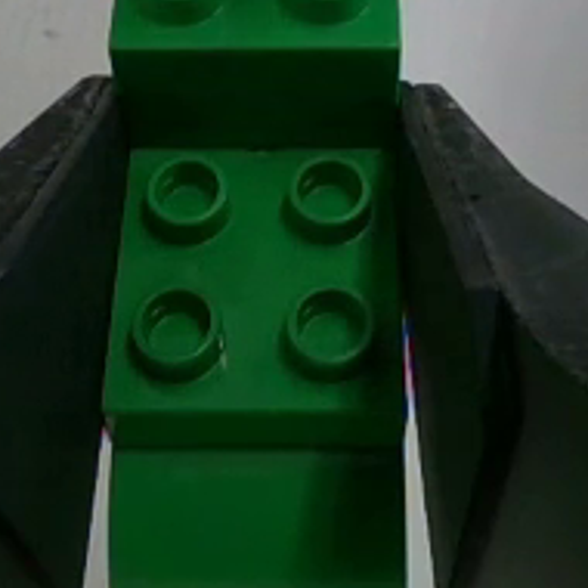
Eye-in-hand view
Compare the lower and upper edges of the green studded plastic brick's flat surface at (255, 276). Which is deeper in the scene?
Upper.
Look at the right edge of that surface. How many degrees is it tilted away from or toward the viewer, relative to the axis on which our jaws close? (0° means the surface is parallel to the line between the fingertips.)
Away by 2°.
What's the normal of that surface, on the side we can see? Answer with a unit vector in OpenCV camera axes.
[0.02, -0.41, -0.91]
